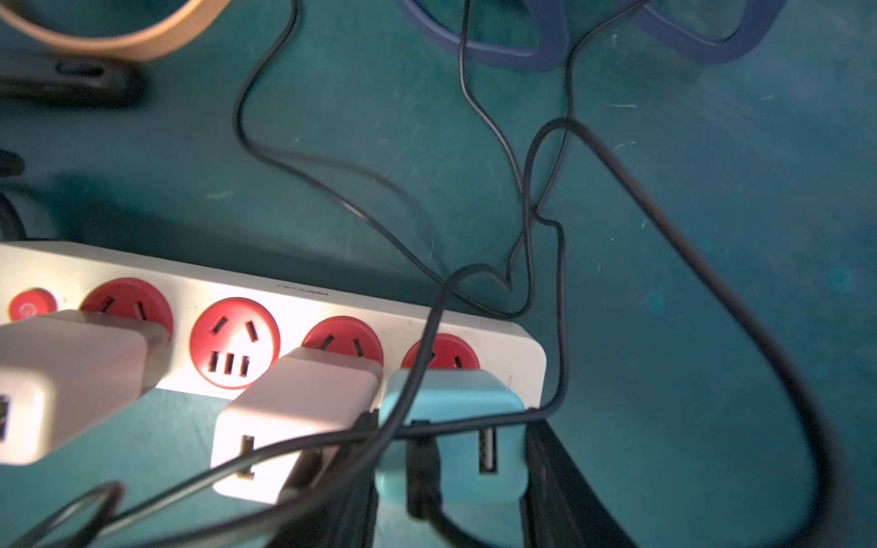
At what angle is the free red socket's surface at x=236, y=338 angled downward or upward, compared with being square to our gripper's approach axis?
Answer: Upward by 27 degrees.
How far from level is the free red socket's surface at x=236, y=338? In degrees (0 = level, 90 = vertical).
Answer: 3 degrees.
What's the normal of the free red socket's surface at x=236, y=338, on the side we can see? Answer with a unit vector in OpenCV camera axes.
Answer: x=0.11, y=0.04, z=-0.99
